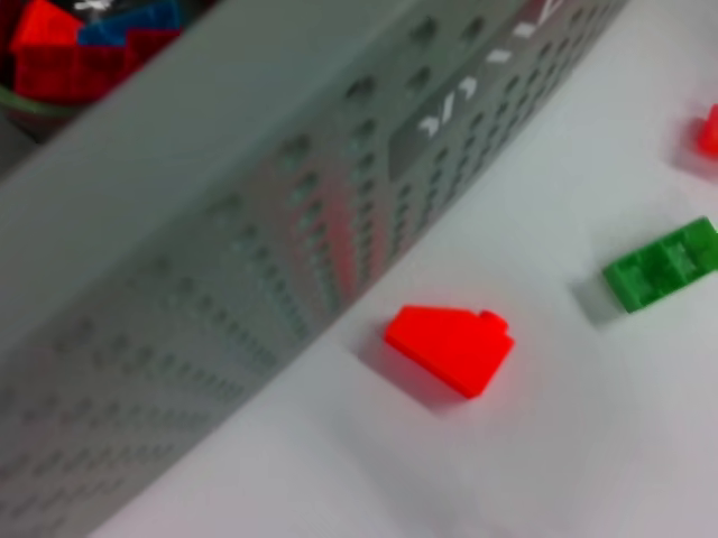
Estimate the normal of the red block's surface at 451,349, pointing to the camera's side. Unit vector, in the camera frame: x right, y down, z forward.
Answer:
(0.01, -0.20, -0.98)
